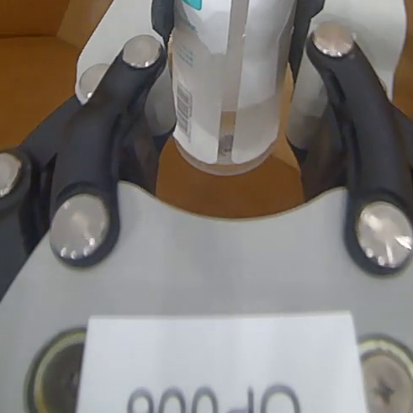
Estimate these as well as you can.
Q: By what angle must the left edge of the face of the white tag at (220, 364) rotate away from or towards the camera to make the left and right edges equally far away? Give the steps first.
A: Normal (right, down, forward): (-0.09, -0.37, -0.93)
Result: turn it towards the camera by 3 degrees
